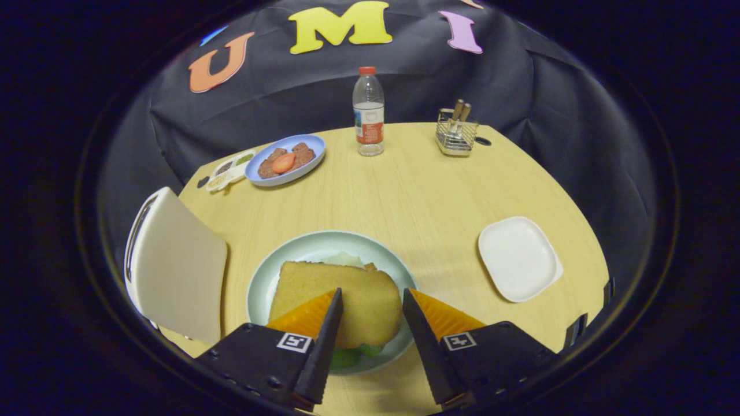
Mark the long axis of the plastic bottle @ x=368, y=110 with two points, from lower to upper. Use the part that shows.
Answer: x=370, y=155 and x=367, y=66
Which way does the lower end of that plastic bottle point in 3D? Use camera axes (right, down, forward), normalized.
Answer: x=0.04, y=0.72, z=0.70
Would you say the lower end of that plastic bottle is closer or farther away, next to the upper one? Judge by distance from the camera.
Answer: Farther away.
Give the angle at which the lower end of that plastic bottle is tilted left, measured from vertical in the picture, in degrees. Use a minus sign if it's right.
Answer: -2
